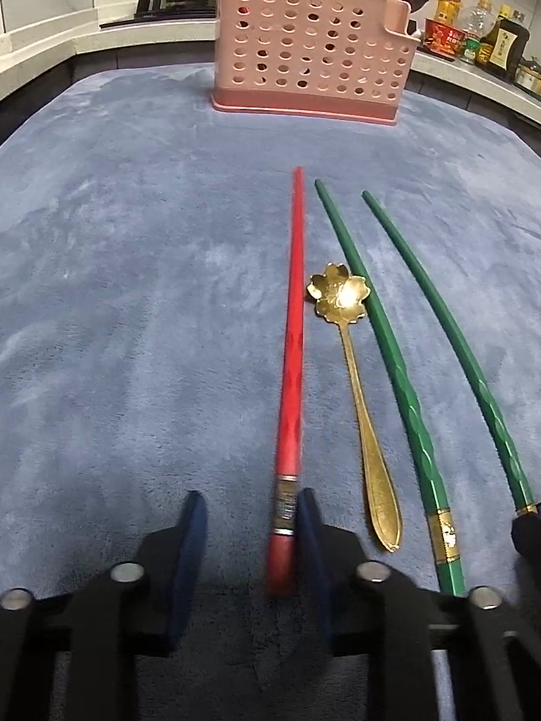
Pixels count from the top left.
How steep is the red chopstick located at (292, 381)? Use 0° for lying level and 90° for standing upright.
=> 0°
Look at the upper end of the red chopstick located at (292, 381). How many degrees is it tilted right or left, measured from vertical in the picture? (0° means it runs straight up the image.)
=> 3° right
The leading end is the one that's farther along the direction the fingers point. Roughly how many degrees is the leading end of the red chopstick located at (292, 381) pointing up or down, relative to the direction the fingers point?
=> 48° up
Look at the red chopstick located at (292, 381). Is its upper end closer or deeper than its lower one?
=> deeper
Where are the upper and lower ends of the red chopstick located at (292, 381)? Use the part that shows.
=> (297, 167) and (277, 596)
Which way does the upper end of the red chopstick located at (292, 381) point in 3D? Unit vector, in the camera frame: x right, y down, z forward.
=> [0.07, -0.84, 0.54]
